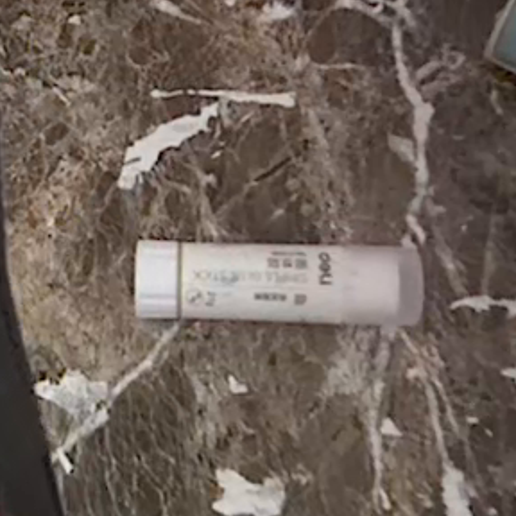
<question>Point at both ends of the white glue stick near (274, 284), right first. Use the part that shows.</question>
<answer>(421, 288) and (133, 280)</answer>
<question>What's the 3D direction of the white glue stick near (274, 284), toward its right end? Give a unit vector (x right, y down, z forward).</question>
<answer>[1.00, 0.02, 0.06]</answer>
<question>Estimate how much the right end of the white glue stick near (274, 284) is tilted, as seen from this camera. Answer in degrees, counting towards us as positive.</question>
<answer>-4</answer>
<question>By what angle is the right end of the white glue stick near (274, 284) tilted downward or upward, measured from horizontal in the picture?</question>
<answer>2° downward</answer>
